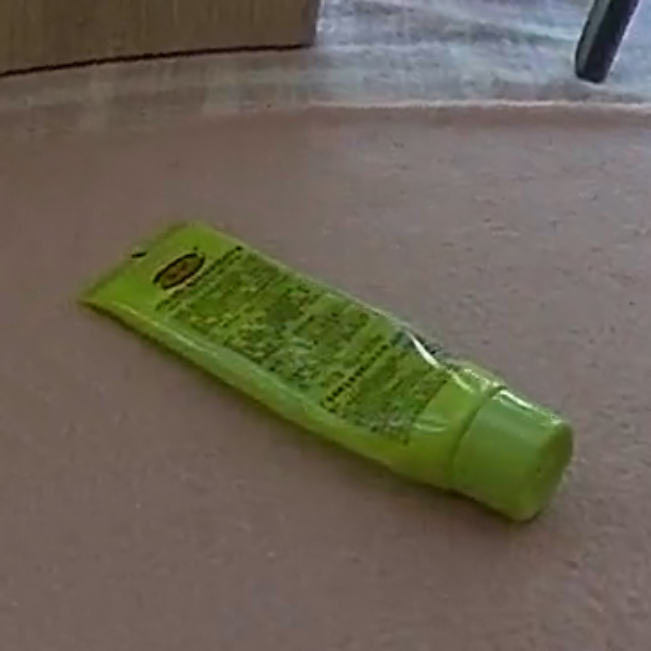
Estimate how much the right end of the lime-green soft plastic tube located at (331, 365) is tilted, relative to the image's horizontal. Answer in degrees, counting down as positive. 28
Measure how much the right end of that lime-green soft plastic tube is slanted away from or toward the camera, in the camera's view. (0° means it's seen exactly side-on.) 36° toward the camera.
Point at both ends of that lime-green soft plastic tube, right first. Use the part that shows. (559, 487) and (108, 243)
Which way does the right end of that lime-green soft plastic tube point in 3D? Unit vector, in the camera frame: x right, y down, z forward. (0.73, 0.38, -0.57)
